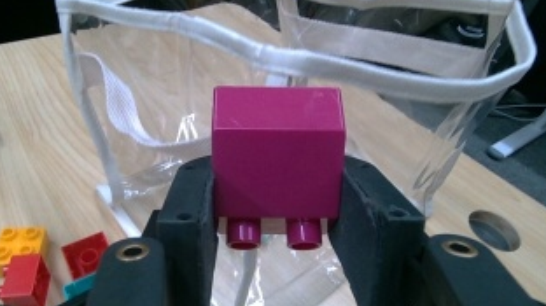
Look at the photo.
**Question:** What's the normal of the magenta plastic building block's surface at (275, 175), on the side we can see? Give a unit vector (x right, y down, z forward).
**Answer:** (0.07, 0.19, -0.98)

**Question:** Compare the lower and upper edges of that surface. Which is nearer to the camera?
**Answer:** the upper edge

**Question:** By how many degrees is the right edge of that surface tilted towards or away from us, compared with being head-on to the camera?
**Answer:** 4° away from us

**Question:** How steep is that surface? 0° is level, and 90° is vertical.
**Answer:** 59°

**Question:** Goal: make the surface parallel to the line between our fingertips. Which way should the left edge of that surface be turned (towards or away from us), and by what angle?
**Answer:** turn it 1° towards us

